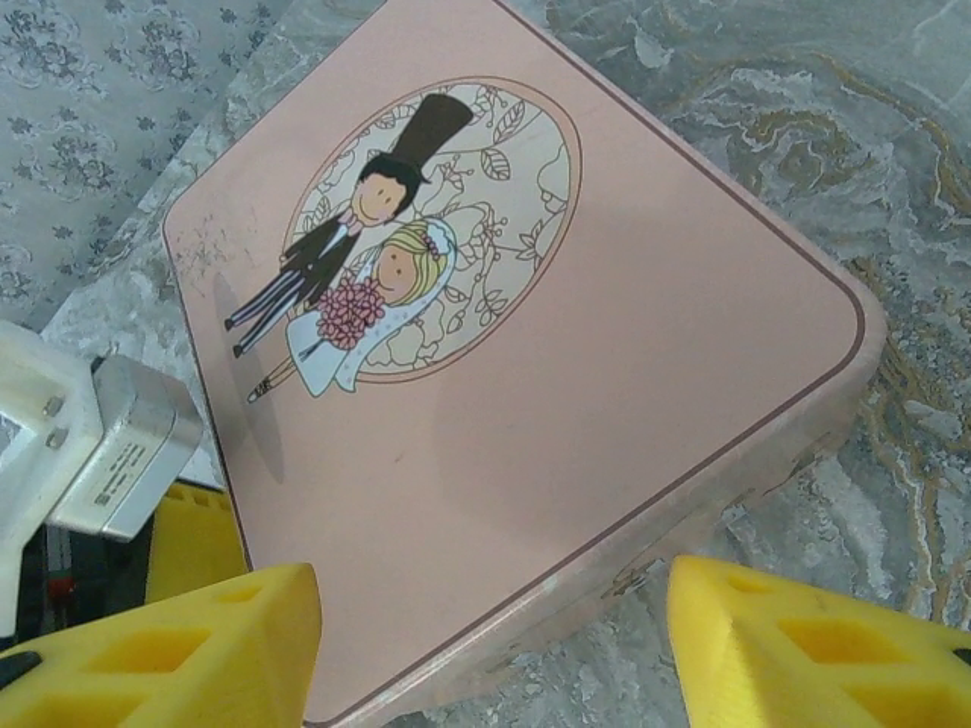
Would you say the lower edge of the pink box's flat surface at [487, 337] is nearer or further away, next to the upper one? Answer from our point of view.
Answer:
nearer
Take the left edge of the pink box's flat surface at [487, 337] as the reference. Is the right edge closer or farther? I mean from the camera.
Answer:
closer
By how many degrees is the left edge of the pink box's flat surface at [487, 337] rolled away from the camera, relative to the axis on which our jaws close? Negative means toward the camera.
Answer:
26
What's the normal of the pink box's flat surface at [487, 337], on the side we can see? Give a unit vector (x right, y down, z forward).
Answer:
(-0.45, -0.33, -0.83)
